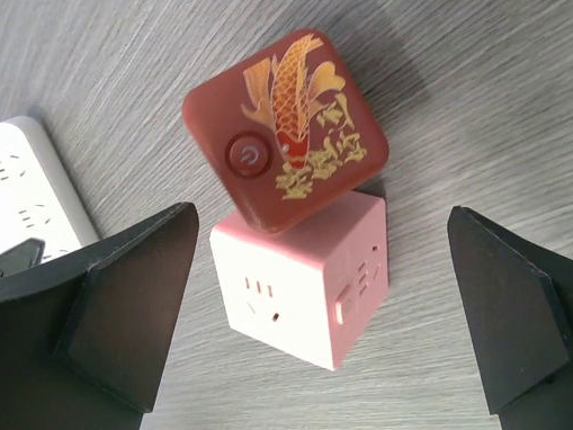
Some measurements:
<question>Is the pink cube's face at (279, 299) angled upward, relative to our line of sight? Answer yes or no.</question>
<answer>no</answer>
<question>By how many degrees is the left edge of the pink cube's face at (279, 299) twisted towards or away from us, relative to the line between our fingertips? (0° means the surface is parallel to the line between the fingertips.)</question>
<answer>30° away</answer>
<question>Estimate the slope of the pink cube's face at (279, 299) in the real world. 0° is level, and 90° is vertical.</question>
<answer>1°</answer>
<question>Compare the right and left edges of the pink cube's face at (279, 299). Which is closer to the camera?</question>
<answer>right</answer>
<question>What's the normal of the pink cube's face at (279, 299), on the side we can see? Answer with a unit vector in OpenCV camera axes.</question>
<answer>[-0.57, 0.47, -0.67]</answer>
